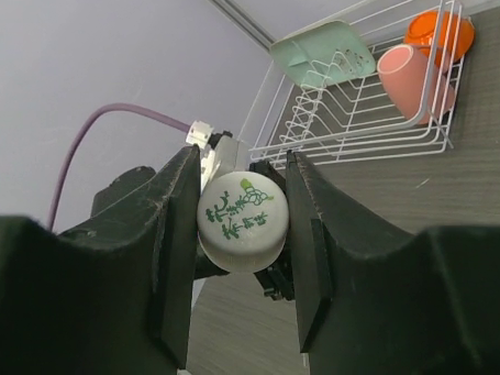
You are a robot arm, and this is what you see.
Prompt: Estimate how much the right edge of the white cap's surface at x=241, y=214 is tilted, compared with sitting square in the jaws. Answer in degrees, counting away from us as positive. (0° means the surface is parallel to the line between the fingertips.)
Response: 3

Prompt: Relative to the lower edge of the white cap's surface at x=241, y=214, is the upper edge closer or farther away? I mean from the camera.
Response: farther away

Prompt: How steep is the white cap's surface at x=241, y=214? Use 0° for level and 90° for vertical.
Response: 49 degrees

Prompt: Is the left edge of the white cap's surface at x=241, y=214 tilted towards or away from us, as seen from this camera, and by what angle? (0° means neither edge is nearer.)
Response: 3 degrees towards us

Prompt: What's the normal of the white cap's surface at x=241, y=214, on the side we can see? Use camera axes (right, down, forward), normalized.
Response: (0.06, -0.53, -0.84)

